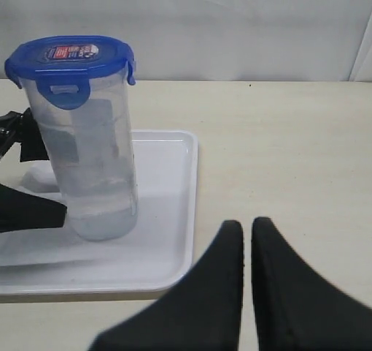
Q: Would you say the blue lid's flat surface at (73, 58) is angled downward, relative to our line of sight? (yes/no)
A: No.
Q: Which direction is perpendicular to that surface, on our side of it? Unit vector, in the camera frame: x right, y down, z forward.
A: (-0.04, -0.76, -0.65)
